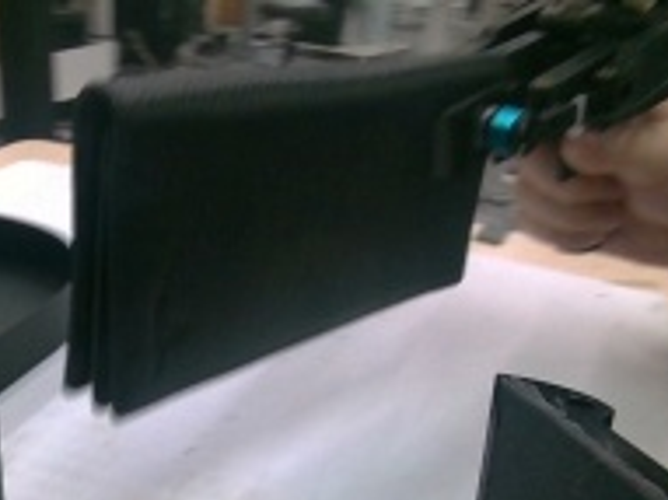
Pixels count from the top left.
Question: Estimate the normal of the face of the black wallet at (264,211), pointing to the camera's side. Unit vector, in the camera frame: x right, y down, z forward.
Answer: (0.76, 0.27, -0.60)

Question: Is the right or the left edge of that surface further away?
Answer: right

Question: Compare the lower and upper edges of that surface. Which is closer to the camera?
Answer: upper

